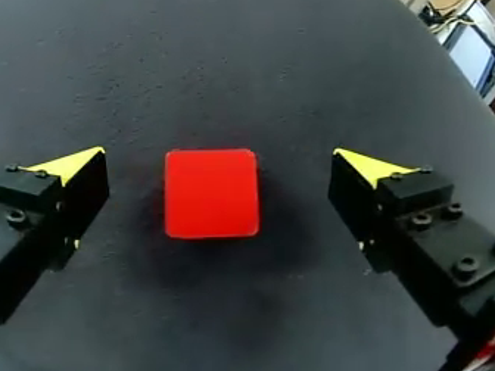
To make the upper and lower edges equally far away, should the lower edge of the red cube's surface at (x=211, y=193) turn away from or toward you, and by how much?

turn it away from me by 1 degree

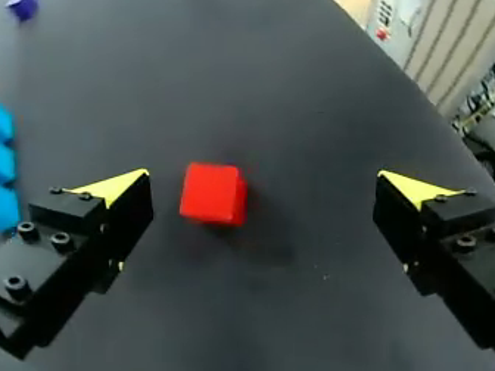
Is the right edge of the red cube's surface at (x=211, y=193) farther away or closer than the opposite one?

closer

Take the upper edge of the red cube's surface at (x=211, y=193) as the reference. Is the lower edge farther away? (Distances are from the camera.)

no

